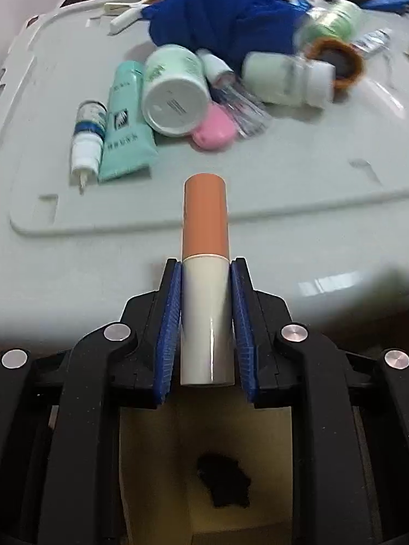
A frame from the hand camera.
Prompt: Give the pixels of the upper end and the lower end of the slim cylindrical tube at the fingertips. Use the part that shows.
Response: x=203, y=173 and x=208, y=386

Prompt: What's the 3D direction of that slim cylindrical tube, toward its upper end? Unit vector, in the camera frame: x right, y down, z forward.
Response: [-0.02, -0.93, 0.36]

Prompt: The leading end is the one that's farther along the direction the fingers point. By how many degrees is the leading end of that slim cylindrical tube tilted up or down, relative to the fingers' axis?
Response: Up by 40°

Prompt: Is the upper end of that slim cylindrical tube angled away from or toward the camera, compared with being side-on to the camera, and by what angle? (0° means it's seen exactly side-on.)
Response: Away by 22°

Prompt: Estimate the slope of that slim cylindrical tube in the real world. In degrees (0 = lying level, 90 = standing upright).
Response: 1°

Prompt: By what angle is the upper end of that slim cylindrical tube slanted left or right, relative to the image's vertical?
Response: Left by 1°

